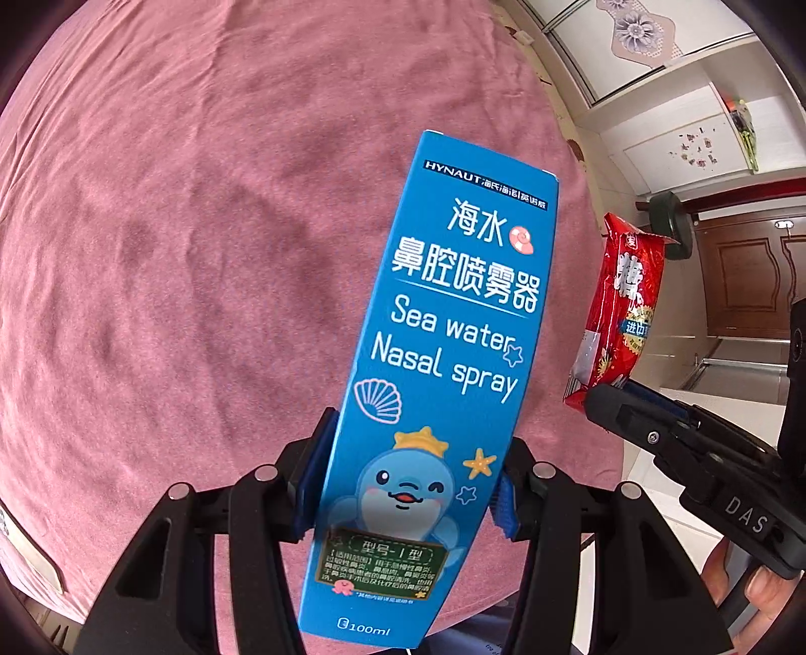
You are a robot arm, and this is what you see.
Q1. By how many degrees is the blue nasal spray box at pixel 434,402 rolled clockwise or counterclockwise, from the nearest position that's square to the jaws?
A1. 16 deg clockwise

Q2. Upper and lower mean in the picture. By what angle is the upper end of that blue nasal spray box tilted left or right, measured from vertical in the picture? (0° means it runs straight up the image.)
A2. 17 deg right

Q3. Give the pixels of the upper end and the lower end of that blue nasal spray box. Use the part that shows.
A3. 497,143 and 348,647

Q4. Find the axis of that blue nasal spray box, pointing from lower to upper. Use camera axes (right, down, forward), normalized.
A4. [0.27, -0.96, 0.08]

